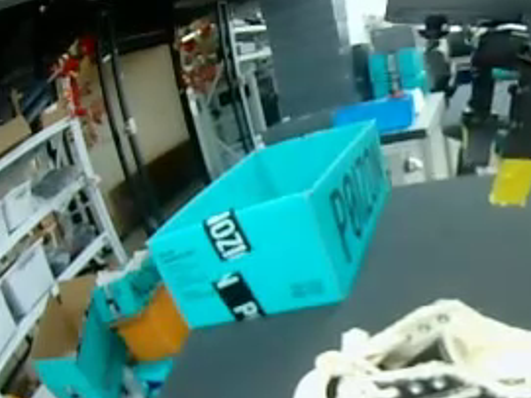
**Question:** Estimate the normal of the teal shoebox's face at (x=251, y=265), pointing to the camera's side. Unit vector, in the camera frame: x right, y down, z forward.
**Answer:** [-0.38, 0.38, -0.84]

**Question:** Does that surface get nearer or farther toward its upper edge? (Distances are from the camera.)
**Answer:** Nearer.

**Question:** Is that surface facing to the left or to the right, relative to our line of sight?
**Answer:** Left.

